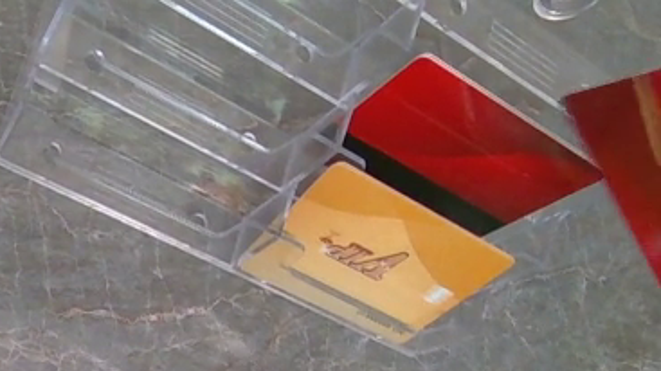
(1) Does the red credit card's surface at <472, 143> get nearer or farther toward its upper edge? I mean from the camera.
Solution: nearer
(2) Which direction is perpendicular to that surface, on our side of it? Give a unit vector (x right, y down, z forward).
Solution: x=-0.02, y=0.76, z=-0.65
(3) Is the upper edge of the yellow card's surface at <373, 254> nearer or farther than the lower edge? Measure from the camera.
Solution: nearer
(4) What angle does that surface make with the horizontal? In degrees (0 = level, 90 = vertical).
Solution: 61 degrees
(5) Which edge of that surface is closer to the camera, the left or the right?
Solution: left
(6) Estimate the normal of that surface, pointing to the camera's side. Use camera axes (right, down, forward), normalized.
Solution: x=0.14, y=0.61, z=-0.78
